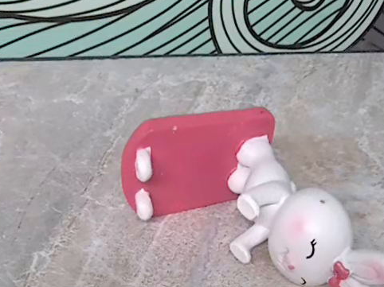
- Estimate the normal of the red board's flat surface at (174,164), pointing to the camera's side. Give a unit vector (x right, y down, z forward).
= x=0.37, y=0.55, z=-0.75
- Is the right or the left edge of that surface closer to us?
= left
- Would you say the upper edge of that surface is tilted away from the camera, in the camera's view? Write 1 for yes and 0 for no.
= 0
